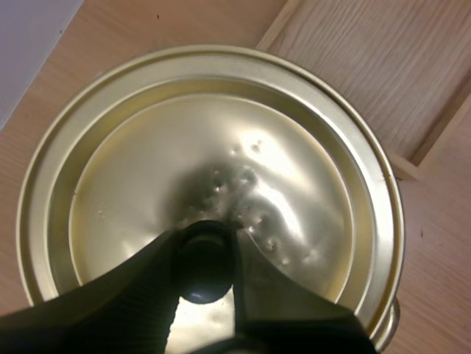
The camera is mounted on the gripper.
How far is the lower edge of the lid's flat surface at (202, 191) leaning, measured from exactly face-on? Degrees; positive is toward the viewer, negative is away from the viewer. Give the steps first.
Normal (right, down, forward): (-0.01, 0.10, -0.99)
Result: -9
